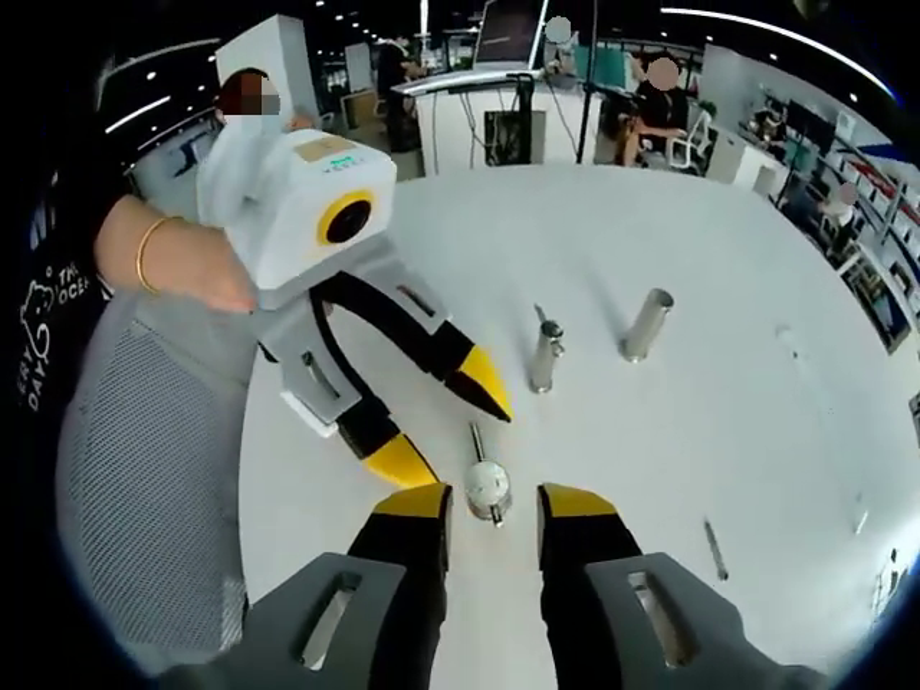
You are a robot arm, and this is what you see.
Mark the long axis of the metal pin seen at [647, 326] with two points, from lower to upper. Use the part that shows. [628, 360] and [664, 290]
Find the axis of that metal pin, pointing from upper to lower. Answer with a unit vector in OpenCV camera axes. [0.09, 0.62, 0.78]
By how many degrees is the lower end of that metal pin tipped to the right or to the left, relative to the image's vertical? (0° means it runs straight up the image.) 27° left.
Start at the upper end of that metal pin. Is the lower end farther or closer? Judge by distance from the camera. Farther.
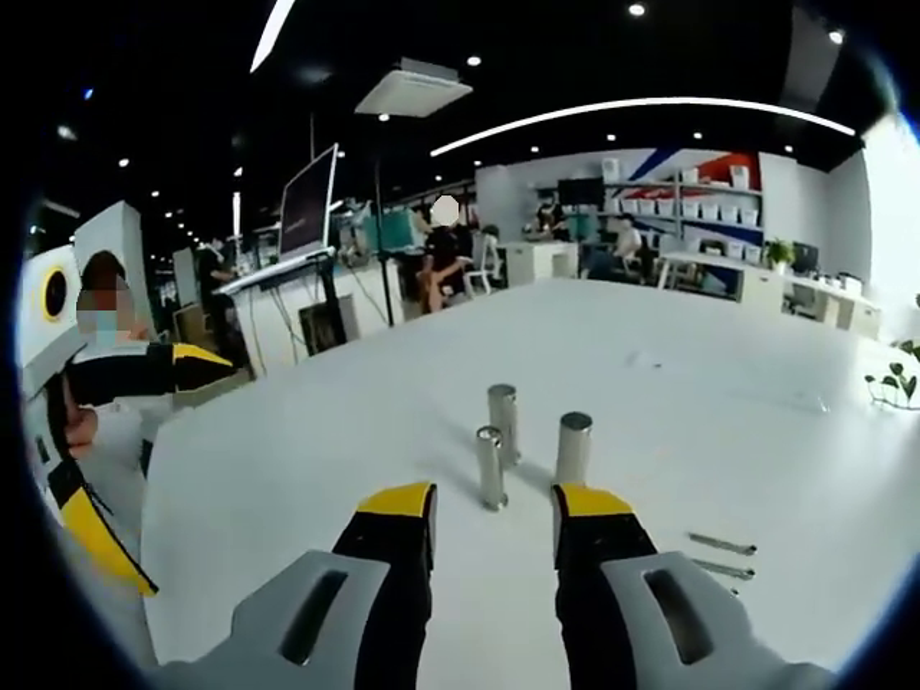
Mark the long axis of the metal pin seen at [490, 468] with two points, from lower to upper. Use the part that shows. [494, 510] and [486, 426]
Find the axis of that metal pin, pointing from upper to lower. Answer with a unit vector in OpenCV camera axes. [0.11, 0.95, 0.30]
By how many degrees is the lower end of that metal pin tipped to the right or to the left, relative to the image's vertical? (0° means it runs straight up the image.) 5° right.
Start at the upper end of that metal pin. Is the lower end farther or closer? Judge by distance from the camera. Farther.
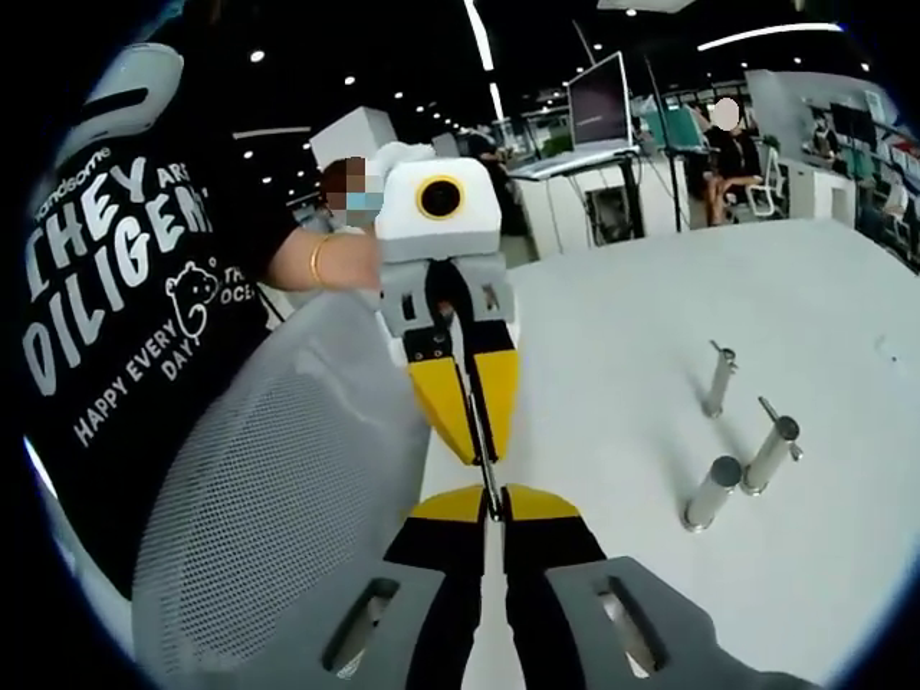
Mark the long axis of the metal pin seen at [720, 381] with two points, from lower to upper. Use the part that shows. [708, 416] and [730, 346]
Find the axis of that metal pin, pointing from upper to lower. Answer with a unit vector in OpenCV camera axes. [0.34, 0.77, 0.54]
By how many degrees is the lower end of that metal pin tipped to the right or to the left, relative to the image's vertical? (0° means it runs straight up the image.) 17° left.
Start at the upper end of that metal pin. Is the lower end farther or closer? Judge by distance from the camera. Farther.
